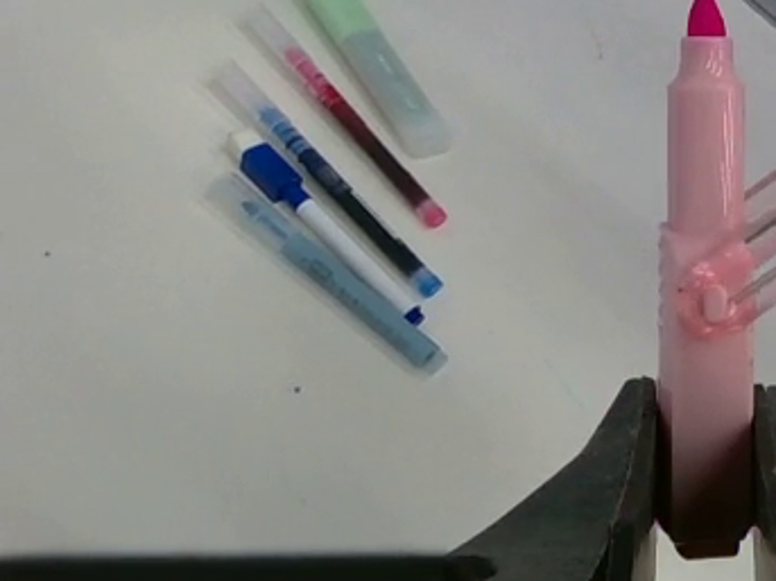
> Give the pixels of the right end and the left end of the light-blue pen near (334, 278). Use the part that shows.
(441, 365) and (217, 183)
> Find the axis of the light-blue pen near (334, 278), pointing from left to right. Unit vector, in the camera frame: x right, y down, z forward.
[0.72, 0.62, -0.32]
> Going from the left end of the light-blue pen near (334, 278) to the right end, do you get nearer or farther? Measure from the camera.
nearer
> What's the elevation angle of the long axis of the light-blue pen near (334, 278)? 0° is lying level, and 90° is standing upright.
3 degrees
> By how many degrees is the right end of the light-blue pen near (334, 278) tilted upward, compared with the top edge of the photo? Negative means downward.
-39
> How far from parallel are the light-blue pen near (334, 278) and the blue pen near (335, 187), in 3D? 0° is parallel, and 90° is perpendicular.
8 degrees
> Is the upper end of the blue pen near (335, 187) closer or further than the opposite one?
further
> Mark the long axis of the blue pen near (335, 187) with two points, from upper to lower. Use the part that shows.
(223, 68) and (436, 294)
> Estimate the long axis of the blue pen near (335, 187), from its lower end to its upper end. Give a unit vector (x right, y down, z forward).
[-0.63, -0.71, 0.32]
